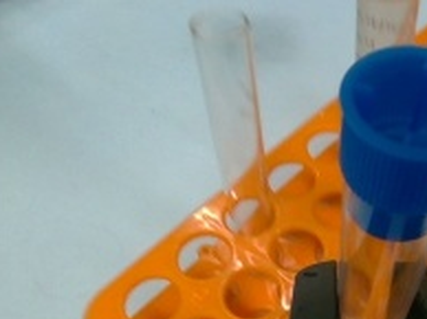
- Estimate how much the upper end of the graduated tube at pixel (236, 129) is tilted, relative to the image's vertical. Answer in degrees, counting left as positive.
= 8
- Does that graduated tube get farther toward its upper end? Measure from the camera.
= No
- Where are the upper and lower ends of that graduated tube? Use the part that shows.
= (219, 10) and (252, 234)
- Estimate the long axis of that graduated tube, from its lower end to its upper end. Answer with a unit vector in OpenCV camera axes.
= (-0.14, -0.75, -0.64)
